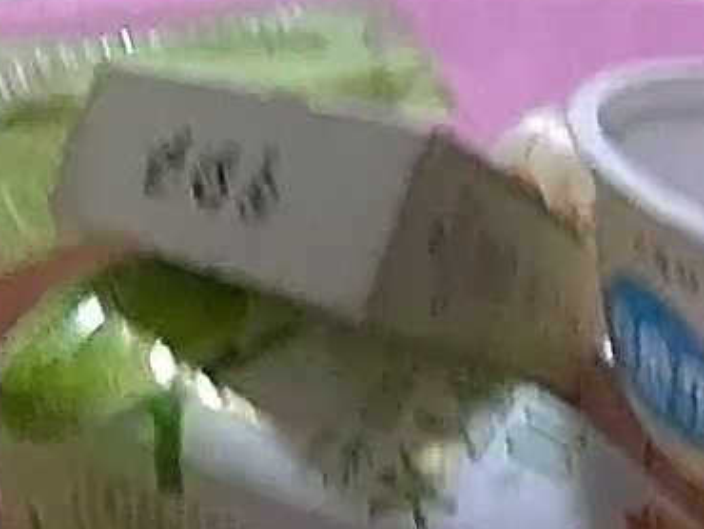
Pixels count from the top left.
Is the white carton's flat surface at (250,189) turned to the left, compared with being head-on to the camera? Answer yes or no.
yes
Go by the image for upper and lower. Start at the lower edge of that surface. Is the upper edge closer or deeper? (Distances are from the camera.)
deeper
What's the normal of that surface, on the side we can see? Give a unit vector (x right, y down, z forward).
x=-0.52, y=-0.23, z=-0.83
